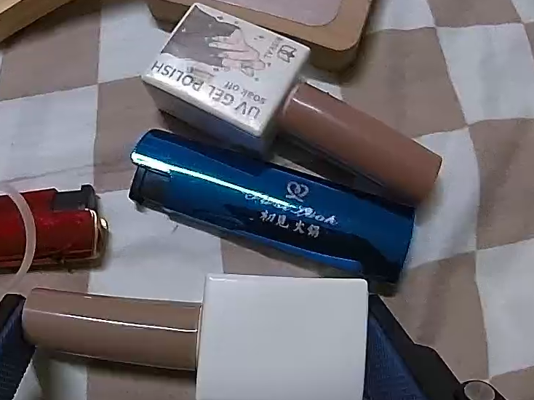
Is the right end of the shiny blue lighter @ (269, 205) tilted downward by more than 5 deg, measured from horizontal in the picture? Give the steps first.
Ends: right (408, 250); left (130, 159)
Result: Yes.
